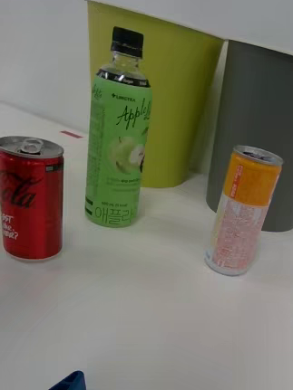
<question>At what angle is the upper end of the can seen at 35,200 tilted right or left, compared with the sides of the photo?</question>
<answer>1 degree right</answer>
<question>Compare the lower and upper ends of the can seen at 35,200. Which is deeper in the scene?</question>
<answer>lower</answer>
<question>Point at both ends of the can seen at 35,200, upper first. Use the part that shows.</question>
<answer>36,138 and 34,259</answer>
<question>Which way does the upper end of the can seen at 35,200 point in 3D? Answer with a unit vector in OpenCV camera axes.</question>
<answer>x=0.20, y=-0.90, z=-0.38</answer>
